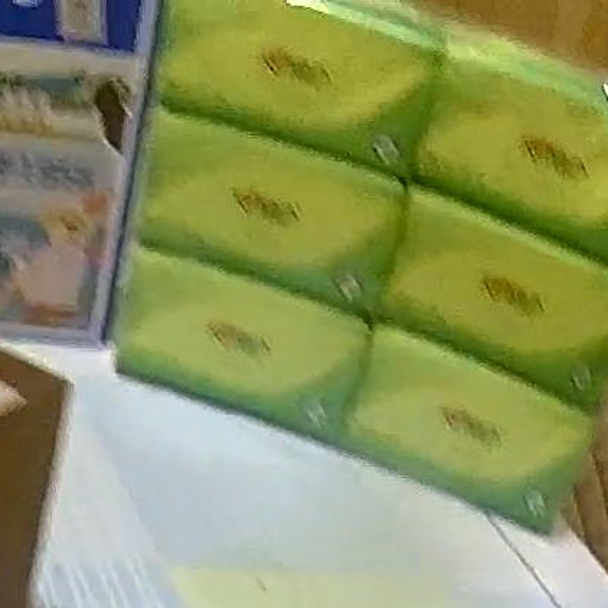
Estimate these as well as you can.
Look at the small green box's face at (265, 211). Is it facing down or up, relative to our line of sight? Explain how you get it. Normal (right, down, forward): x=-0.10, y=0.32, z=-0.94
Result: Down
